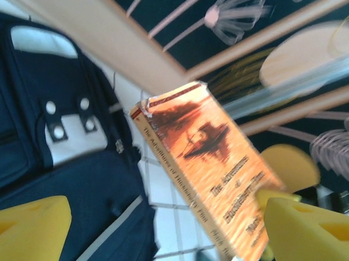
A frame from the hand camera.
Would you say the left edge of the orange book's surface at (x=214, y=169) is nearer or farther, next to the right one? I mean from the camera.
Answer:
Nearer
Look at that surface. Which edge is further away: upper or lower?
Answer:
The upper edge
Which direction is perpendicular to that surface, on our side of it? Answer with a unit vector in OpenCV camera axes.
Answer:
x=0.53, y=-0.43, z=-0.73
